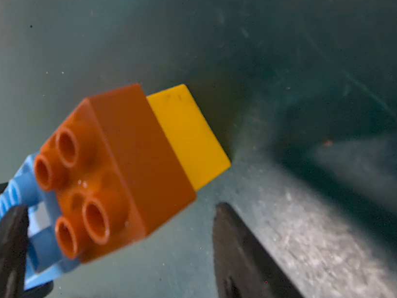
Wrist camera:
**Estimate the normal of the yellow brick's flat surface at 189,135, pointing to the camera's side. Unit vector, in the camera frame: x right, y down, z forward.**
(0.61, -0.37, -0.70)

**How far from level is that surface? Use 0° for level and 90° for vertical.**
84 degrees.

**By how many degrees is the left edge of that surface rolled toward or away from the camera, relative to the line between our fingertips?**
25 degrees toward.

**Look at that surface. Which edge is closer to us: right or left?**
Left.

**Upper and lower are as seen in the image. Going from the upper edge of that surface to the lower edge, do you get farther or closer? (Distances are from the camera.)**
Closer.

